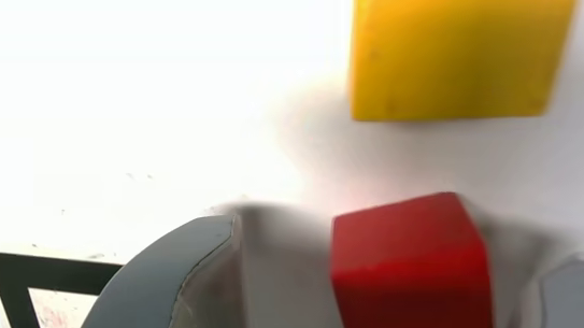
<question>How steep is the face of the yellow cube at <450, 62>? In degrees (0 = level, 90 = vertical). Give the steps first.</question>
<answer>Normal (right, down, forward): (-0.09, 0.30, -0.95)
Up: (-0.09, 0.28, -0.95)
Result: 1 degree</answer>
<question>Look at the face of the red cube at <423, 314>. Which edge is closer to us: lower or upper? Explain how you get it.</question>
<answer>Normal (right, down, forward): (-0.07, 0.29, -0.96)
Result: upper</answer>
